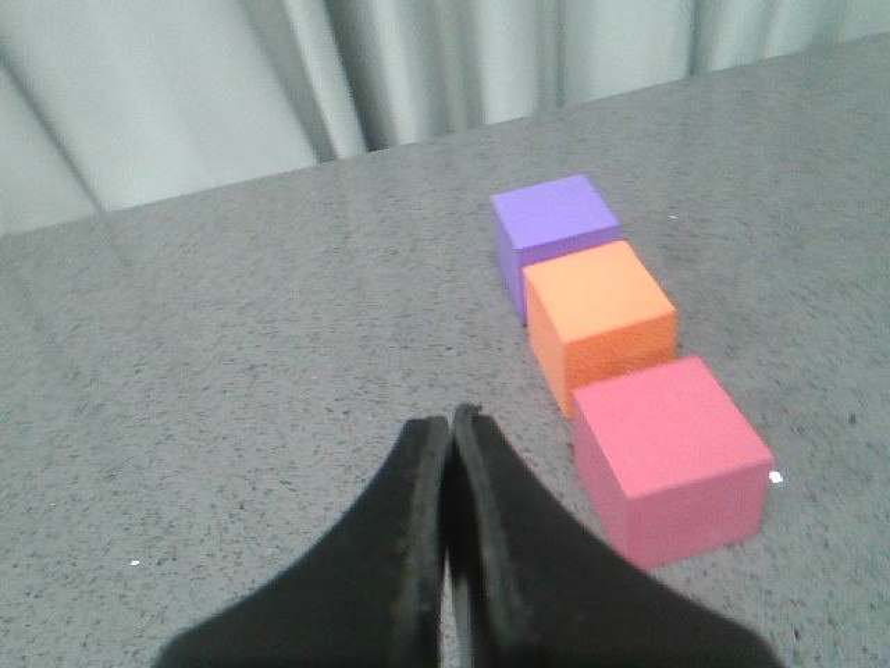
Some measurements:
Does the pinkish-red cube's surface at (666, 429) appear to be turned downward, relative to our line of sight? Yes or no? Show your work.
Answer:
Normal (right, down, forward): (-0.17, -0.73, -0.67)
Result: no
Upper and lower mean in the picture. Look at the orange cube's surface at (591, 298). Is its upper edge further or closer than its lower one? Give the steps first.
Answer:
Normal (right, down, forward): (-0.17, -0.71, -0.68)
Result: further
